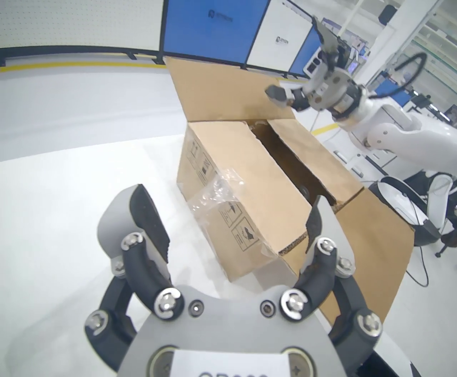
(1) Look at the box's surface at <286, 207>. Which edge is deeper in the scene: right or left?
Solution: Right.
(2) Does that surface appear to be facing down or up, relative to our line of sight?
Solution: Up.
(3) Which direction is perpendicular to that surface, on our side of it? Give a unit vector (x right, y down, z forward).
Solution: x=0.30, y=-0.58, z=-0.76
